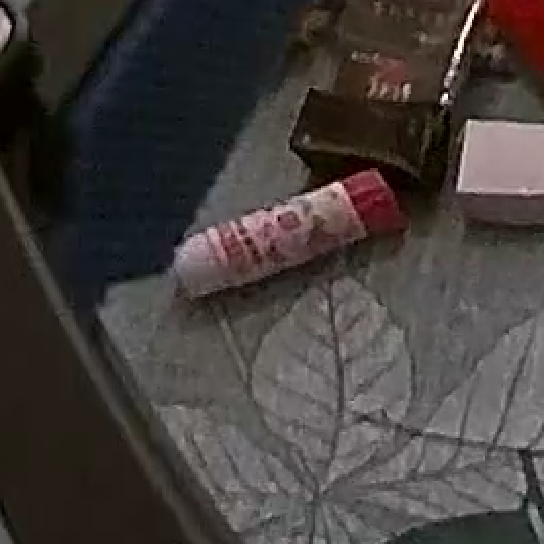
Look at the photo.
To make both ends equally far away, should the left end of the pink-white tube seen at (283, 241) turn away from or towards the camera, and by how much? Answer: turn it 1° away from the camera
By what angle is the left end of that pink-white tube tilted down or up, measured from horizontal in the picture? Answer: 20° down
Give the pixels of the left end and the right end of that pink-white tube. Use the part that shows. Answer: (168, 282) and (399, 196)
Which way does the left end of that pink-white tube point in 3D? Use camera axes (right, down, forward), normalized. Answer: x=-0.91, y=0.41, z=0.00
